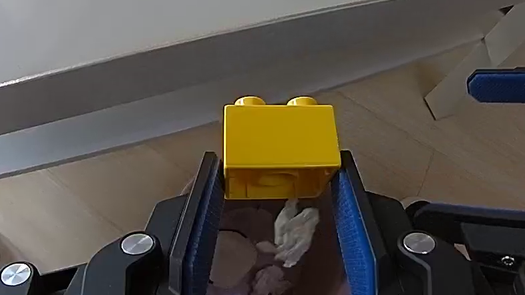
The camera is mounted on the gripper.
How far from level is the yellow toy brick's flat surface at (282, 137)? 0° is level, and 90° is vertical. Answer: 4°
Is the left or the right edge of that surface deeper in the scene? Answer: right
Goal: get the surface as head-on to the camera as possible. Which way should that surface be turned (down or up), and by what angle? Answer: turn it down by 21°
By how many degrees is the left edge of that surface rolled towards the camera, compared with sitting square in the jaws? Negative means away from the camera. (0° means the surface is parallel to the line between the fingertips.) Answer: 6
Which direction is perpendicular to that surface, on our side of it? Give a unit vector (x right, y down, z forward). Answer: (0.09, -0.33, -0.94)
